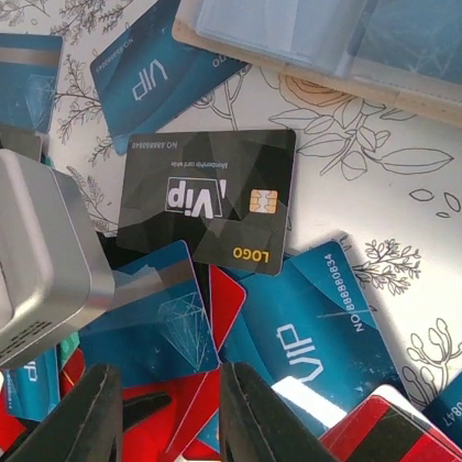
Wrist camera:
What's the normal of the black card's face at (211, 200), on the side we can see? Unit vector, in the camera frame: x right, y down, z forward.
(-0.52, -0.08, -0.85)
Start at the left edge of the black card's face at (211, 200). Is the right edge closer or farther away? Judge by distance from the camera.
Closer.
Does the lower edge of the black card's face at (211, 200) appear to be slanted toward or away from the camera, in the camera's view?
Toward.
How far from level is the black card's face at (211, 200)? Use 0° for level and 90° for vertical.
3°.
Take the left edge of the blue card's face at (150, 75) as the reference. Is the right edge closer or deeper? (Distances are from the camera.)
Closer.
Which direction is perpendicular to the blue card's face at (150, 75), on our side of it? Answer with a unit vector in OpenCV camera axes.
(-0.52, 0.02, -0.85)
